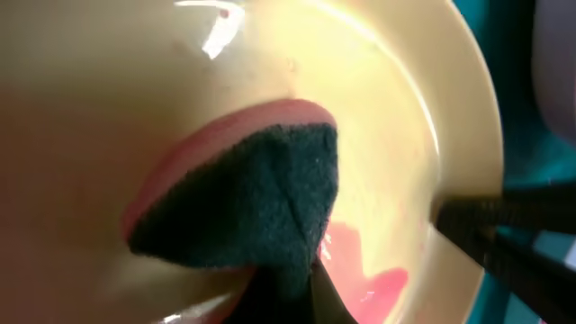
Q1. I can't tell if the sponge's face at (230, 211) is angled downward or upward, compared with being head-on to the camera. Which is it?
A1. down

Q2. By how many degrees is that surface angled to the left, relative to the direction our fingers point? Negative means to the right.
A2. -7

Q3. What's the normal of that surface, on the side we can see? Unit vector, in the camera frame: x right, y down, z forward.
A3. (0.12, 0.19, -0.97)

